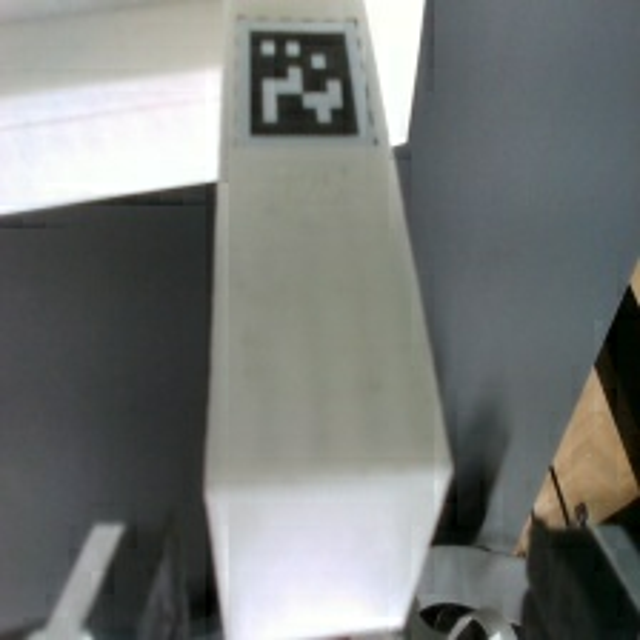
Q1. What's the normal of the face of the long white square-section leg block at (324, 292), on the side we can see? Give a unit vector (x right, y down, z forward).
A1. (0.06, -0.64, -0.77)

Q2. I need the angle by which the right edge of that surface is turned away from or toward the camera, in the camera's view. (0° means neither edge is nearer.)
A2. 5° away from the camera.

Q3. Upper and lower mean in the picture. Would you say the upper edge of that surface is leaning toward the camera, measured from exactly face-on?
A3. No.

